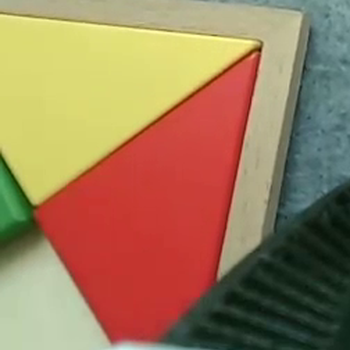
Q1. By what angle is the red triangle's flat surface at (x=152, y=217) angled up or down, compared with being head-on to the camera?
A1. 0°.

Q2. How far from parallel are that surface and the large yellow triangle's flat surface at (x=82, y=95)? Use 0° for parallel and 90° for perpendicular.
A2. 2°.

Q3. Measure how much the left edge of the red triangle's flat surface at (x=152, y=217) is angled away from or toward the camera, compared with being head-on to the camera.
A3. 25° away from the camera.

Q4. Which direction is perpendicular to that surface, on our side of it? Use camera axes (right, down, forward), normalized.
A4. [-0.40, -0.06, -0.92]

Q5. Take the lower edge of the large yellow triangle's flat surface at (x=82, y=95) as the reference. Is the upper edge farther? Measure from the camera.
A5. Yep.

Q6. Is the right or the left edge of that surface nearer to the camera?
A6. The right edge.

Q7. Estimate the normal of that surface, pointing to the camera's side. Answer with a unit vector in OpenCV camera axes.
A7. [-0.42, -0.09, -0.90]

